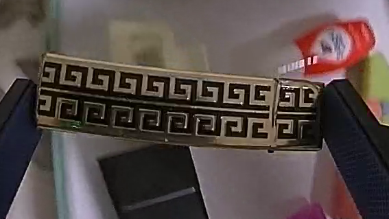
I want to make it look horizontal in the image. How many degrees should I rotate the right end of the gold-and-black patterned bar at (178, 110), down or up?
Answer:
turn it up by 7°
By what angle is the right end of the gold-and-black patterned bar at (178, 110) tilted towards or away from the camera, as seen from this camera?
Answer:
away from the camera by 5°
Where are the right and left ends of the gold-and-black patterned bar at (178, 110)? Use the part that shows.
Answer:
(321, 122) and (37, 87)
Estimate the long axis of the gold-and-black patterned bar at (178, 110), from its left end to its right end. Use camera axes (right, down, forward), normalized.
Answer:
x=0.99, y=0.12, z=0.12
